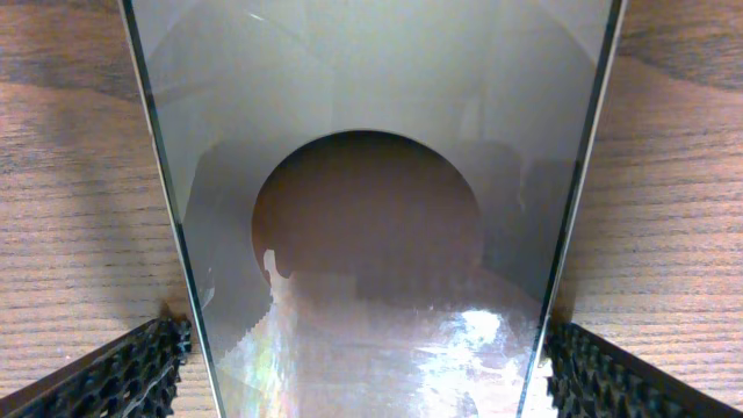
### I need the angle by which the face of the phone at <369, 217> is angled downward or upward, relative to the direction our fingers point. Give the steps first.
Normal (right, down, forward): [-0.02, 0.40, -0.92]
Fingers: [0.01, -0.44, 0.90]
Result: 2° upward

